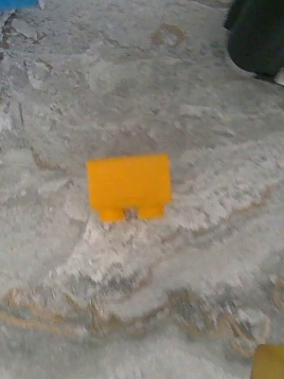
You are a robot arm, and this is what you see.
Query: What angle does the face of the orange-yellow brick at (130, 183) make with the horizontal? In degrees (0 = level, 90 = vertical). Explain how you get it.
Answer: Normal (right, down, forward): x=0.03, y=-0.05, z=-1.00
Up: x=0.04, y=-0.10, z=-0.99
Result: 3 degrees
